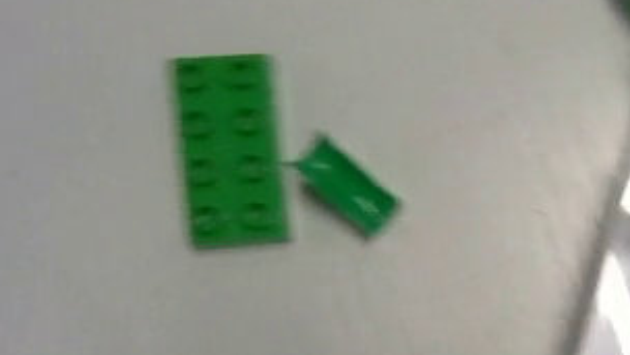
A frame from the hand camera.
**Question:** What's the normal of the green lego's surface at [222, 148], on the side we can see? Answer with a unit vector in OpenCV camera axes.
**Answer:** (-0.23, -0.30, -0.93)

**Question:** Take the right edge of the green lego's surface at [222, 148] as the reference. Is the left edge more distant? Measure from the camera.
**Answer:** yes

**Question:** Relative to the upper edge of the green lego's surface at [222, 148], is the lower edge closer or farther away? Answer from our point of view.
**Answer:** closer

